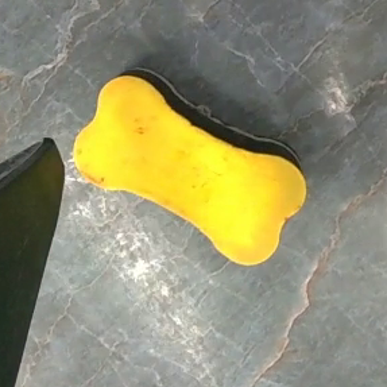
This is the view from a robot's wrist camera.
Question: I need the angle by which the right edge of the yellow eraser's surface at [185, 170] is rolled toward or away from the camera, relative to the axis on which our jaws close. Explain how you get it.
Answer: Normal (right, down, forward): [-0.12, 0.24, -0.96]
Line between the fingertips: [1.00, 0.01, -0.07]
Result: 3 degrees toward the camera

